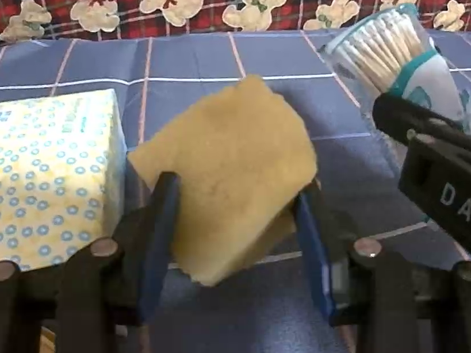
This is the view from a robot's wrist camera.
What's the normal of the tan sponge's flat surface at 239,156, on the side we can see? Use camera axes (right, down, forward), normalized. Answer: [-0.19, -0.47, -0.86]
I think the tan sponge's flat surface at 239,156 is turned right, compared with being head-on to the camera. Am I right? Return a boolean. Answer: false
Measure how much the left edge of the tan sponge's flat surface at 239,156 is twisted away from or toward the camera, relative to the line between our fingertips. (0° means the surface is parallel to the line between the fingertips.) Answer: 12 degrees away
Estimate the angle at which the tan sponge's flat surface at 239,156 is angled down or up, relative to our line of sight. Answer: 32 degrees up
